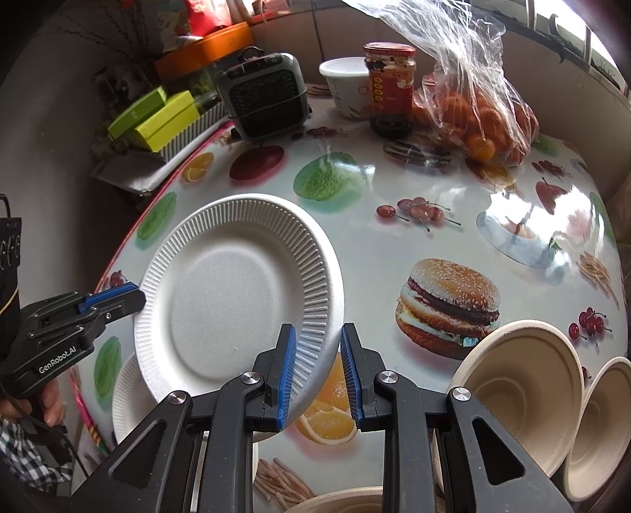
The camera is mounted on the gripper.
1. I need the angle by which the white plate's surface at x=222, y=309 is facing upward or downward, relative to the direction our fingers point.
38 deg up
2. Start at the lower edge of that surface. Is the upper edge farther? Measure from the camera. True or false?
true
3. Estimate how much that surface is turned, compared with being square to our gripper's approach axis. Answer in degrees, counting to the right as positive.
-19
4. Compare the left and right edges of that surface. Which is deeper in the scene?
left
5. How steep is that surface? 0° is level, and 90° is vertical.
6 deg
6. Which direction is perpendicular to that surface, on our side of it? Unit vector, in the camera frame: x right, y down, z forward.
[-0.25, -0.42, -0.87]
